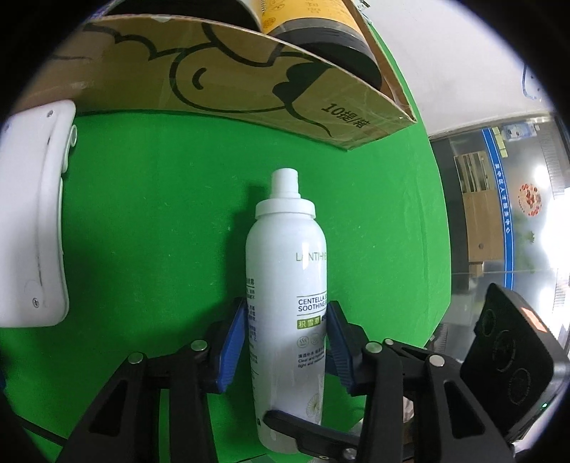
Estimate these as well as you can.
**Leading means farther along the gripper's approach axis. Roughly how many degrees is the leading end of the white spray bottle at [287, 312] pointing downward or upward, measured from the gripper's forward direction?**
up by 72°

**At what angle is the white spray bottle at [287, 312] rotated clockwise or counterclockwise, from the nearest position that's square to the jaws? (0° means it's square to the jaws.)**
CCW by 1°

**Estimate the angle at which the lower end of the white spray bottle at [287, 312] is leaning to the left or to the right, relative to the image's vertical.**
right by 1°

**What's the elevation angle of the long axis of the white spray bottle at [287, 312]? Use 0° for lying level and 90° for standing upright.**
0°

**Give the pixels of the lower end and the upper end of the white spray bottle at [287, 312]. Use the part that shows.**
[289, 453] and [285, 168]

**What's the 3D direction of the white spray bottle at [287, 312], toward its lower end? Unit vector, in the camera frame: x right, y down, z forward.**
[0.01, 0.99, -0.11]

